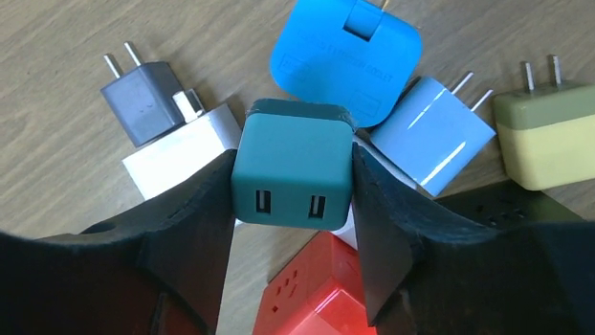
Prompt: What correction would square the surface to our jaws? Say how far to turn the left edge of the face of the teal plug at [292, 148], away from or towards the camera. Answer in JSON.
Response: {"turn": "away", "degrees": 5}

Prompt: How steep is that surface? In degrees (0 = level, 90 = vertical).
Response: 50 degrees

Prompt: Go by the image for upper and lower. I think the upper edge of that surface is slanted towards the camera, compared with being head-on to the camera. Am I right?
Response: nope

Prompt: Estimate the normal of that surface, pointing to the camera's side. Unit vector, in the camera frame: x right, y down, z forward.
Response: x=0.05, y=-0.56, z=-0.83

